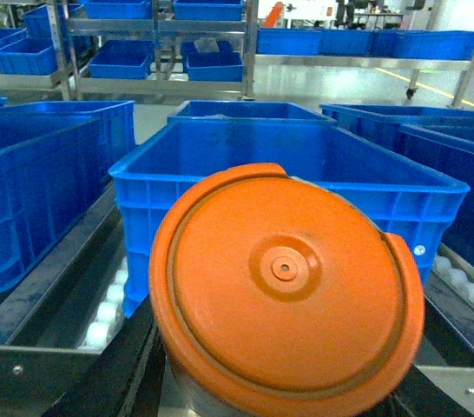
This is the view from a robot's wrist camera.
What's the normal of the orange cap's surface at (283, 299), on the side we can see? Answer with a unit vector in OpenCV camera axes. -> [0.09, -0.26, -0.96]
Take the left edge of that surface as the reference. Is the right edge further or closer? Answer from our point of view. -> Further.
